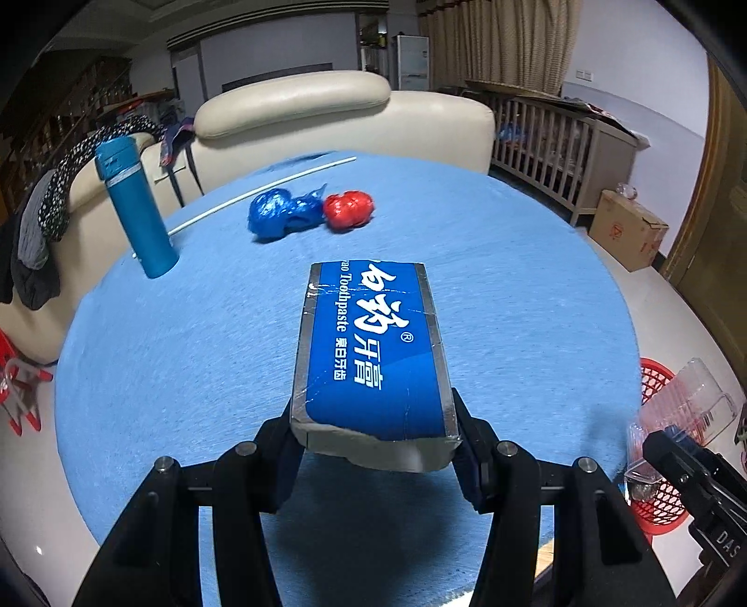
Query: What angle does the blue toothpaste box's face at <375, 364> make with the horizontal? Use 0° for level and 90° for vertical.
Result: 7 degrees
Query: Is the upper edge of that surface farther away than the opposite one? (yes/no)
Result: Yes
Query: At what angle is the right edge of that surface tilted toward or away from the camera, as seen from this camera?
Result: 5 degrees away
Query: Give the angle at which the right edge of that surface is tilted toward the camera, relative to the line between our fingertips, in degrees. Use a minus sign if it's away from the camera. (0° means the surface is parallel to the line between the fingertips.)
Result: -3
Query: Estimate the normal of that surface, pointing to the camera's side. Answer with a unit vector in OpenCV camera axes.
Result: x=0.07, y=-0.69, z=-0.72
